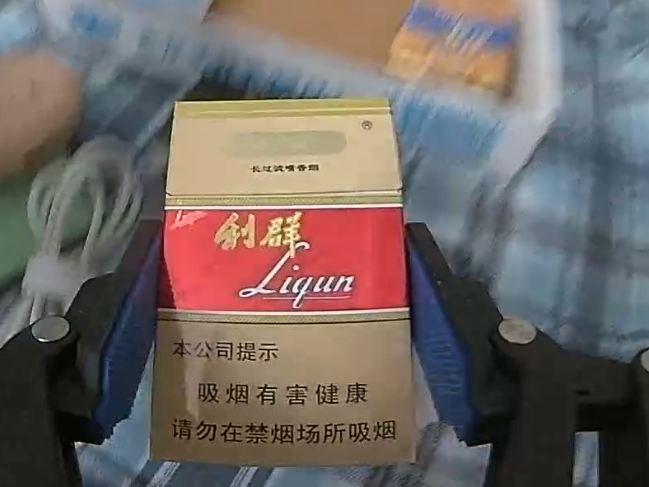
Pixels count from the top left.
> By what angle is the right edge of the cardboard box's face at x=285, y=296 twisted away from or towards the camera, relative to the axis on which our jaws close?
towards by 3 deg
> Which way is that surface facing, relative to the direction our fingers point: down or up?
up
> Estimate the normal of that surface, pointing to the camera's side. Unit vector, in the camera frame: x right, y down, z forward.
(0.04, -0.24, -0.97)
